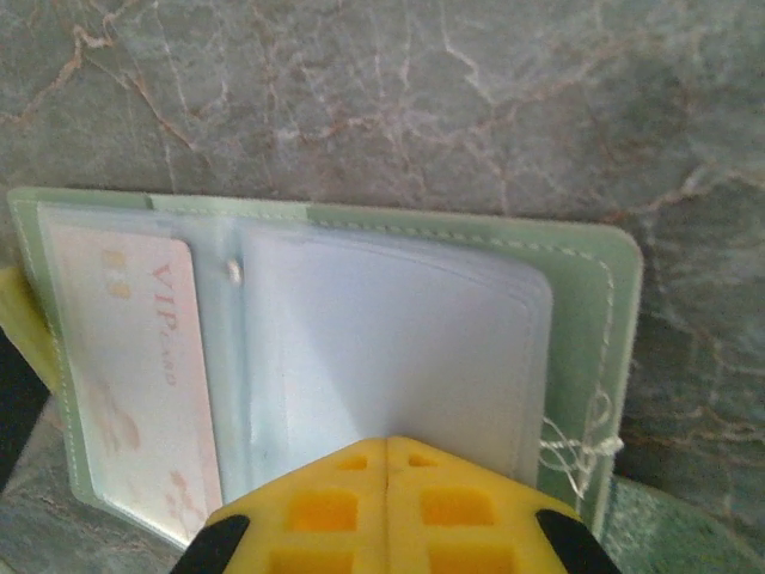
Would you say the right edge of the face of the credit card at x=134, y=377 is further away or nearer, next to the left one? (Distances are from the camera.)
Nearer

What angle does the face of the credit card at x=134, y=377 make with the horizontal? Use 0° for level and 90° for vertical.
1°

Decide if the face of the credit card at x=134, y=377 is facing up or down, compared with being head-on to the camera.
Down

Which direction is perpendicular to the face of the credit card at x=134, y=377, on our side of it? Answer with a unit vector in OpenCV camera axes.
(-0.45, 0.26, -0.85)

